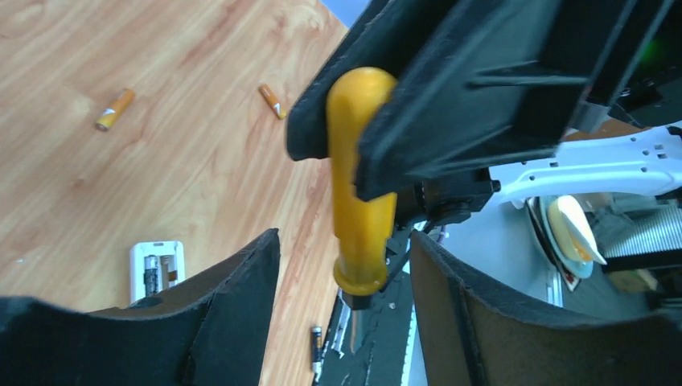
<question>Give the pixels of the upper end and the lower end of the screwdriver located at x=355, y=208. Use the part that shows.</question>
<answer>x=344, y=68 and x=365, y=352</answer>
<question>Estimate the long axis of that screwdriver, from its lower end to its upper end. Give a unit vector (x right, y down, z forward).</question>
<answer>x=-0.08, y=-0.78, z=-0.62</answer>
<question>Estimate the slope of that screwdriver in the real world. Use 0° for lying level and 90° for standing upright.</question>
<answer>39°.</answer>
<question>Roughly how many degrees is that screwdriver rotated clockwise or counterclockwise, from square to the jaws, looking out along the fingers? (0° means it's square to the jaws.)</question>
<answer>Counterclockwise by 5°.</answer>
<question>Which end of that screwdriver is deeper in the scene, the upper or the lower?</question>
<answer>The lower end.</answer>
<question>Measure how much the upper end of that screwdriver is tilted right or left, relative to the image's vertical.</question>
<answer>Left by 4°.</answer>
